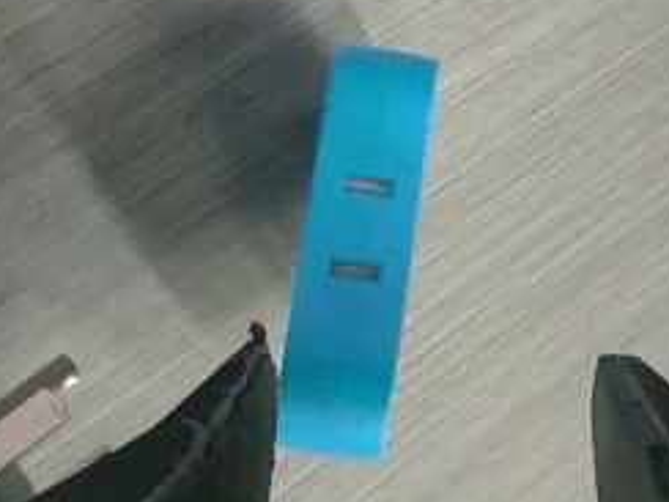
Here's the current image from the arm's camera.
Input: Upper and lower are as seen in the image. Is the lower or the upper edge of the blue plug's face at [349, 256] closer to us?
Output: the lower edge
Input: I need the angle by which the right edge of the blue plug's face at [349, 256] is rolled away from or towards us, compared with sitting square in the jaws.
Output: away from us by 9°
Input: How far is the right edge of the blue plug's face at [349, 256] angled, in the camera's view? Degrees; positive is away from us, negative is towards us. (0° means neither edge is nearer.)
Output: 3
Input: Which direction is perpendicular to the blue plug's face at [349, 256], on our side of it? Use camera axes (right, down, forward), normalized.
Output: [0.04, -0.15, -0.99]
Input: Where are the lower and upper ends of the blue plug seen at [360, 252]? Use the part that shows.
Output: [332, 459] and [387, 48]
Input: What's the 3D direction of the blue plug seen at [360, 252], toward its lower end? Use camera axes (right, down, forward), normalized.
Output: [-0.13, 0.98, -0.15]
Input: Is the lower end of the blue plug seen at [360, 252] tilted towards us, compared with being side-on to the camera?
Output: yes
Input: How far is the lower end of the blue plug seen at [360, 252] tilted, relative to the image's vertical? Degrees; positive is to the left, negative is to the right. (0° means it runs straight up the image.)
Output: 8
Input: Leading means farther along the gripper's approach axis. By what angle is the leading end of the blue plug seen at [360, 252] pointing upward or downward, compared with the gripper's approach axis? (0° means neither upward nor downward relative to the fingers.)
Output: upward by 29°
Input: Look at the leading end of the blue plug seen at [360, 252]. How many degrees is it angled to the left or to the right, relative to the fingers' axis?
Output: to the right by 7°
